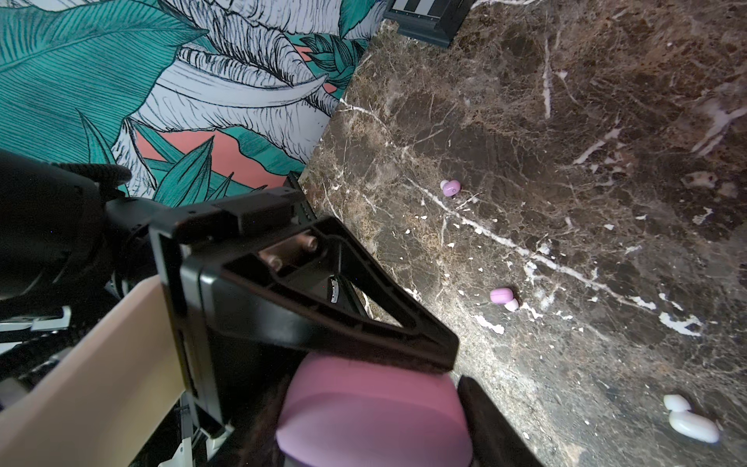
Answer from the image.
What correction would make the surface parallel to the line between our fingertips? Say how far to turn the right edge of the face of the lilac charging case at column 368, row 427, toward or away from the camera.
turn it away from the camera by 3°

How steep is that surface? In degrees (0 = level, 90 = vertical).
46°

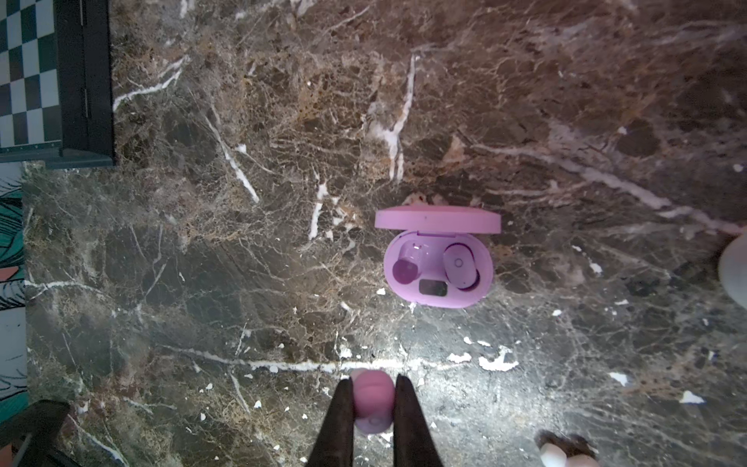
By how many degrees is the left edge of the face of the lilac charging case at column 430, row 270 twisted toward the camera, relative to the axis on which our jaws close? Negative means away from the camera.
-22

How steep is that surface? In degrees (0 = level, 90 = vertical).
2°

